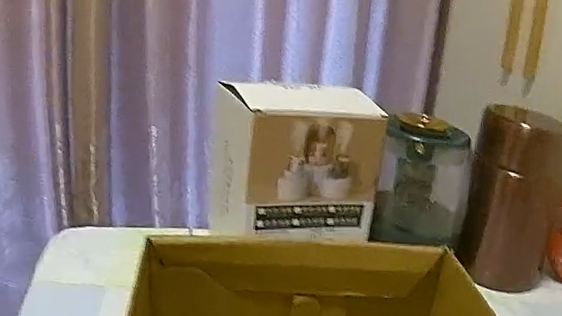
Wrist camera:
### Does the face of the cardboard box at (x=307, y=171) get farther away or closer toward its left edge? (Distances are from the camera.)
Closer

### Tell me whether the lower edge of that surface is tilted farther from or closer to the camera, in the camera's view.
Farther from the camera

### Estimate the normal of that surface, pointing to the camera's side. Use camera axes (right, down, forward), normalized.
(0.30, 0.31, -0.90)

